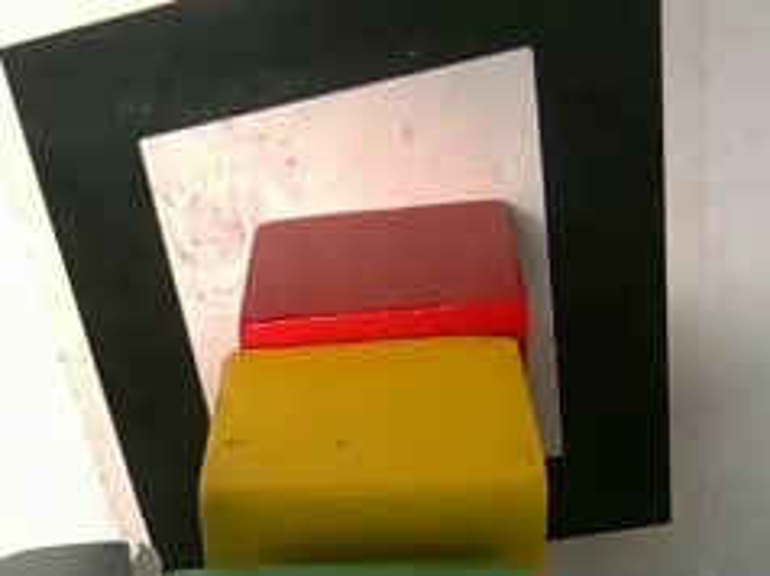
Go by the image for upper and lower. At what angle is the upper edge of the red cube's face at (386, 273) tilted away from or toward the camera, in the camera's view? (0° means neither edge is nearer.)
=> Away from the camera by 66 degrees.
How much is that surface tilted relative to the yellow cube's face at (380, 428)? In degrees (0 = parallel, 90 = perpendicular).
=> 2 degrees.
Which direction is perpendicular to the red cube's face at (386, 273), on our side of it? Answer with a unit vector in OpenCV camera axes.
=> x=-0.06, y=-0.91, z=-0.41
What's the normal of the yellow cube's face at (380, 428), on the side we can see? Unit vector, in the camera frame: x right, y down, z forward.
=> x=-0.05, y=-0.92, z=-0.38
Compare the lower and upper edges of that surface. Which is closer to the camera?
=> The lower edge.
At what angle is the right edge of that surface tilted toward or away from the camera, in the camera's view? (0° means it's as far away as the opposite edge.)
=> Toward the camera by 5 degrees.
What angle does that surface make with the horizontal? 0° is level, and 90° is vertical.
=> 90 degrees.
